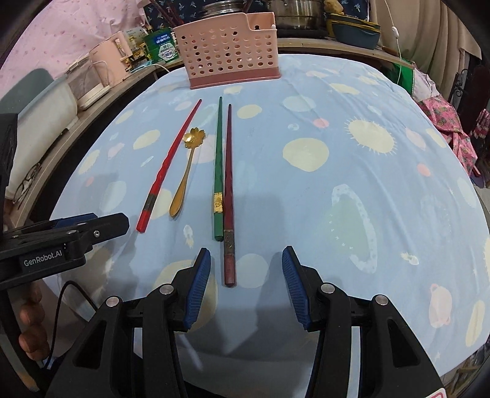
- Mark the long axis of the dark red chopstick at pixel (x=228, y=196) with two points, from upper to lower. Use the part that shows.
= (x=230, y=104) and (x=229, y=287)
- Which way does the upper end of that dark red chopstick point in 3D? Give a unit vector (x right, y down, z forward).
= (-0.05, -0.80, 0.60)
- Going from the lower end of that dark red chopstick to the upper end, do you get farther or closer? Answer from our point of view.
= Farther
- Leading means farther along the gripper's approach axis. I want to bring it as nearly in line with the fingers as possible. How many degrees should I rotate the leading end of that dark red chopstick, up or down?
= Turn it down by 40°
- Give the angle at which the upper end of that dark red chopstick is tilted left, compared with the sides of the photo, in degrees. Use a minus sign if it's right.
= 0
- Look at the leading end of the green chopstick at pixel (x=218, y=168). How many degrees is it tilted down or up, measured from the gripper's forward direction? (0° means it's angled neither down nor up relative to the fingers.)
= Up by 40°
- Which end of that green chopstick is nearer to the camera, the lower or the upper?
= The lower end
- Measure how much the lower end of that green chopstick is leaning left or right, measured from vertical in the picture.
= Left by 1°
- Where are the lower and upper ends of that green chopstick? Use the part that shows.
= (x=218, y=241) and (x=221, y=96)
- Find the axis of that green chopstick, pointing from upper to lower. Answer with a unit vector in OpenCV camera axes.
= (0.08, 0.79, -0.61)
